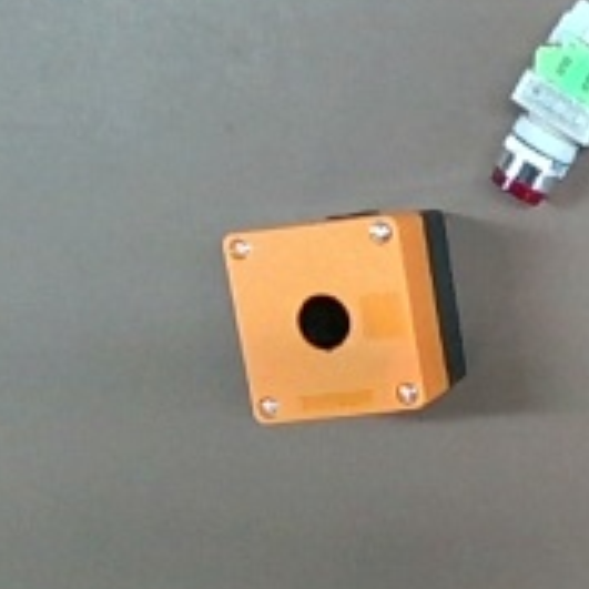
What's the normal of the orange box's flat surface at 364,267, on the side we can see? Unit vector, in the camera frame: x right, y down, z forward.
(-0.38, 0.10, -0.92)

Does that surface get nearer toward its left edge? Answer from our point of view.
No.

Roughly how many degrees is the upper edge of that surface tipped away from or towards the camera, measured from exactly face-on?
5° towards the camera.

